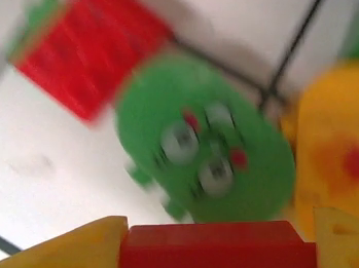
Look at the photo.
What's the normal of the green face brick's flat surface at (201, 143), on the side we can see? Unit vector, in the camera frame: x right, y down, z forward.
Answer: x=-0.06, y=-0.06, z=-1.00
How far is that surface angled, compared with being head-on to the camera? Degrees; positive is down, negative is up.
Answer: -2
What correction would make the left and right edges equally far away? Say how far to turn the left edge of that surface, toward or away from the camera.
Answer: 0°
